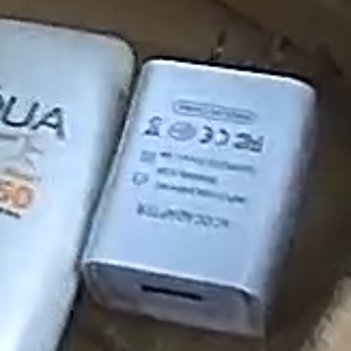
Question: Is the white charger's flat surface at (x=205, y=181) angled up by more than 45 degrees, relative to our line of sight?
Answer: No.

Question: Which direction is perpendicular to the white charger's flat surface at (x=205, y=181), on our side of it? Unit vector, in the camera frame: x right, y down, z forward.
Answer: x=-0.13, y=-0.47, z=-0.87

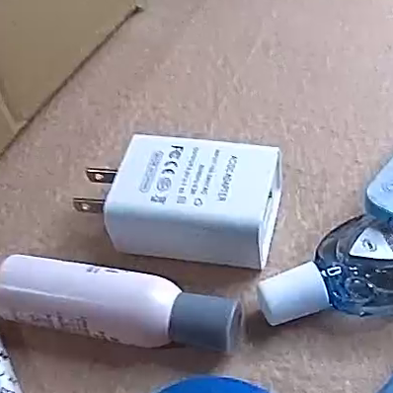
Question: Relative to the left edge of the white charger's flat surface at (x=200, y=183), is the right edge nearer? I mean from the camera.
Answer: Yes.

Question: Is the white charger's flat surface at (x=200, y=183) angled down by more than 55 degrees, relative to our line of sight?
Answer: No.

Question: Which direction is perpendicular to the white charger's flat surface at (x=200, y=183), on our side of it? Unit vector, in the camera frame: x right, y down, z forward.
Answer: x=-0.13, y=-0.63, z=-0.76

